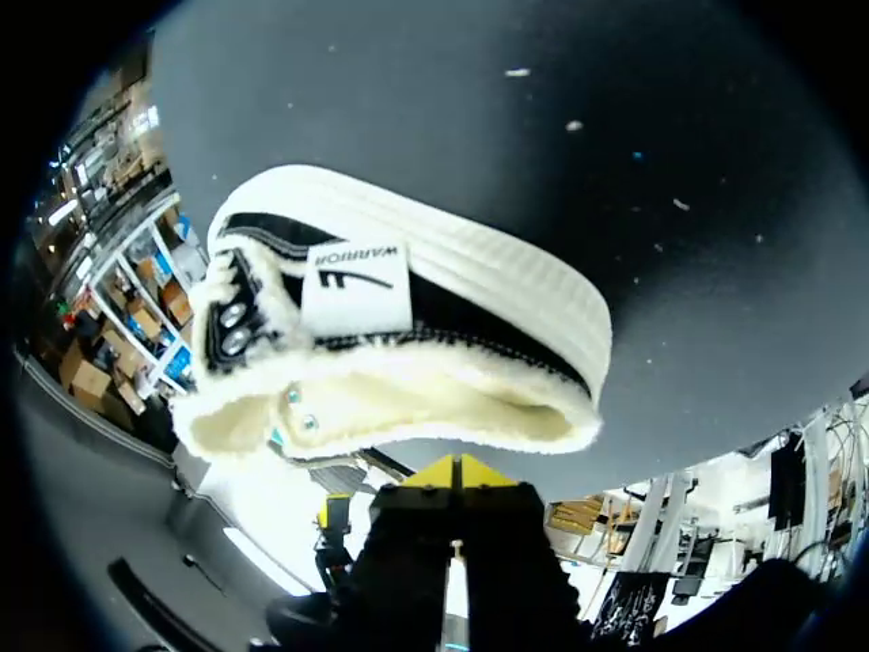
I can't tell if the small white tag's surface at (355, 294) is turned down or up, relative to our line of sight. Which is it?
Up.
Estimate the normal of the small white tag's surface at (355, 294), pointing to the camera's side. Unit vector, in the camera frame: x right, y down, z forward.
[0.03, -0.31, -0.95]
